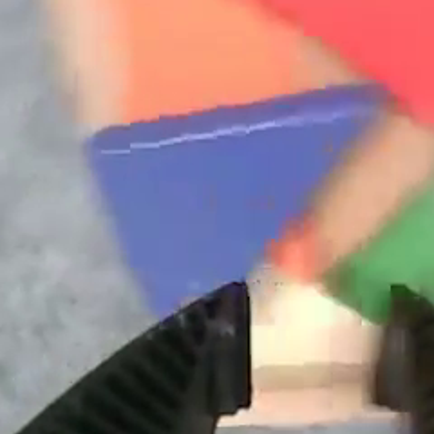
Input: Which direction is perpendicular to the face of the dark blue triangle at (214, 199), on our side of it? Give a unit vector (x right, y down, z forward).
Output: x=-0.20, y=0.59, z=-0.79
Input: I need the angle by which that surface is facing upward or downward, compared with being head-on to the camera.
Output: down by 36°
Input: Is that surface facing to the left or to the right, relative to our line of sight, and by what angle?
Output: left by 14°
